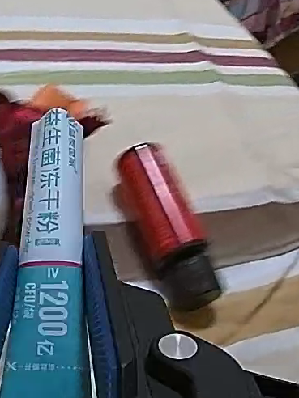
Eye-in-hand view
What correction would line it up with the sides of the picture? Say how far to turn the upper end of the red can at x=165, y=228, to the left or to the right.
Turn it right by 23°.

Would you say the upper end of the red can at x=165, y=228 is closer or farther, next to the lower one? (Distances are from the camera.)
Farther.

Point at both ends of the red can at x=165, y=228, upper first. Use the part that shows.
x=130, y=146 and x=198, y=310

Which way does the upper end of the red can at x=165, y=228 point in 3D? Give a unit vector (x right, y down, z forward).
(-0.36, -0.85, 0.39)

